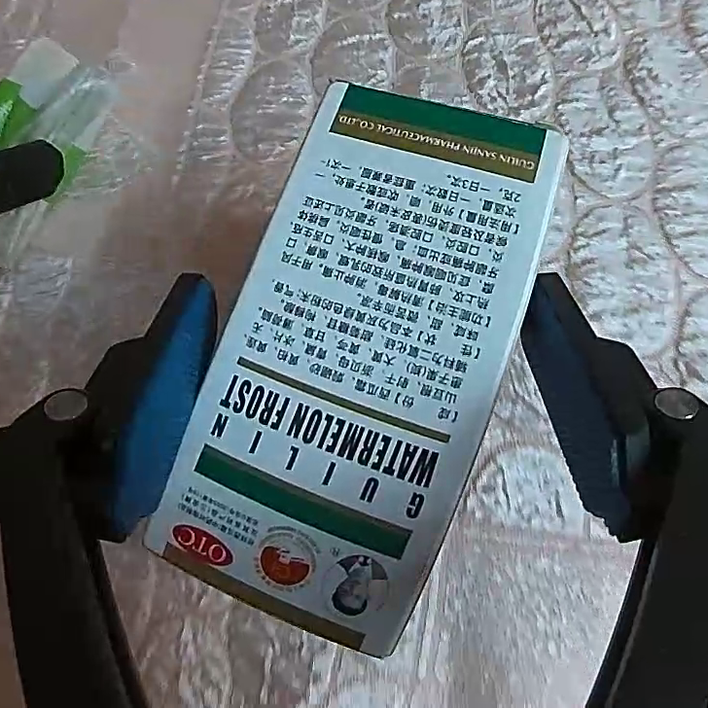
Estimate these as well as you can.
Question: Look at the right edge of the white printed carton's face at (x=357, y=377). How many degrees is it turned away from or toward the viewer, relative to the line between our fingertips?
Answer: 10° toward

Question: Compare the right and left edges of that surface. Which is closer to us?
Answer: right

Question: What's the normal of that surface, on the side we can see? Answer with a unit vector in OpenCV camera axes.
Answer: (-0.18, -0.07, -0.98)

